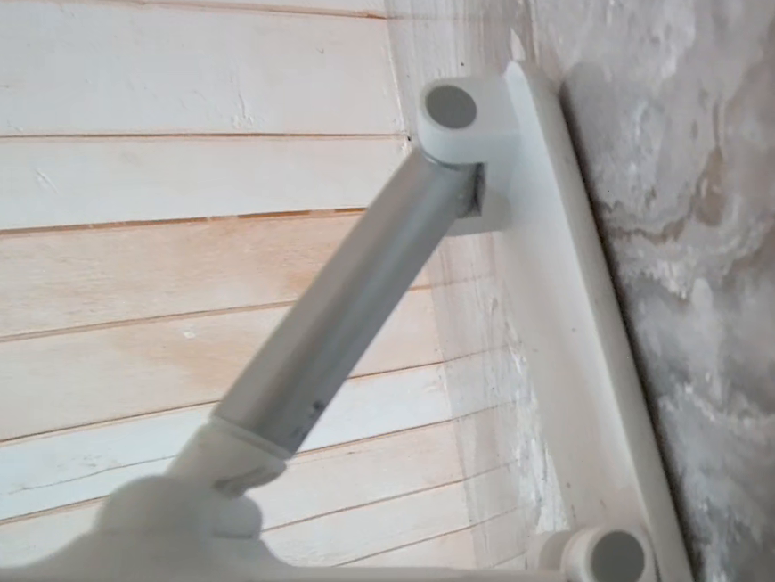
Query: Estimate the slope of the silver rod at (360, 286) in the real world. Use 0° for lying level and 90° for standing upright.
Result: 43 deg
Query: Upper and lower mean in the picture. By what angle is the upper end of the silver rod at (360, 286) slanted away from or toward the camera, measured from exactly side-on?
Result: away from the camera by 15 deg
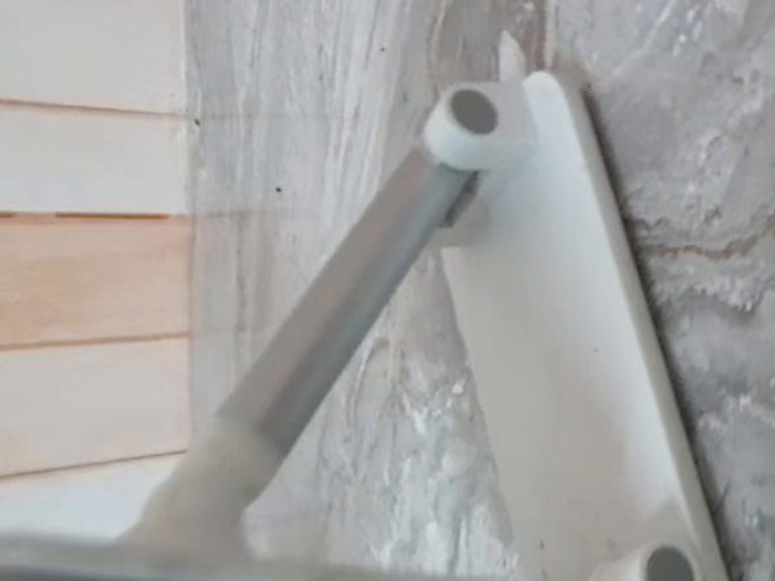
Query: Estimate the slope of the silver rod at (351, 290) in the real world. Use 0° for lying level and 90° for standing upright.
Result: 42 deg
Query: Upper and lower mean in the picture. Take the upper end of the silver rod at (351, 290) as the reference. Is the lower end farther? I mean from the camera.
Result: no
